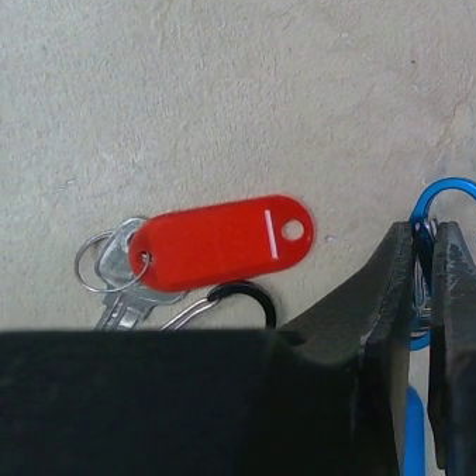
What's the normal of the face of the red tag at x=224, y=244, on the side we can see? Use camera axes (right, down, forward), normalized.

[-0.07, 0.13, -0.99]

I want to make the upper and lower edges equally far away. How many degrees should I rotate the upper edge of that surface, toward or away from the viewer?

turn it 8 degrees away from the viewer

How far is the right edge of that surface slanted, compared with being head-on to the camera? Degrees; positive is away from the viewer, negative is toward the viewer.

-5

